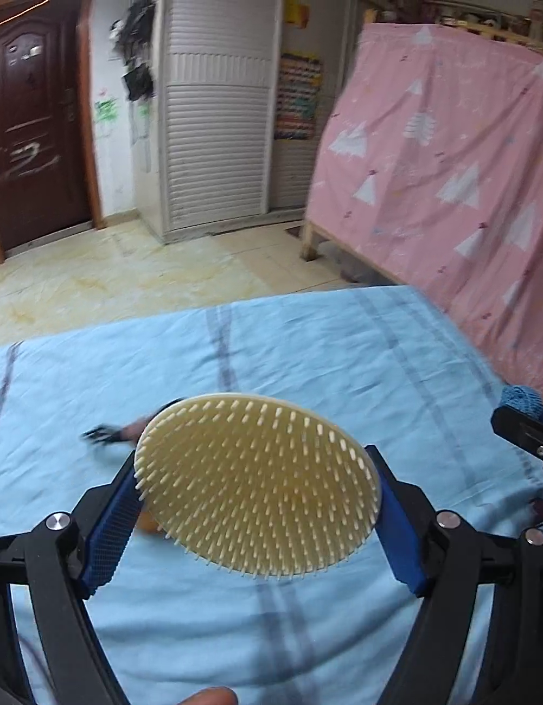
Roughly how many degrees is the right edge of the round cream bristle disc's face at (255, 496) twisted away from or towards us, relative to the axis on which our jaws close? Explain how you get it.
Normal (right, down, forward): (-0.07, 0.03, -1.00)
Line between the fingertips: (1.00, 0.01, 0.07)
Result: towards us by 8 degrees
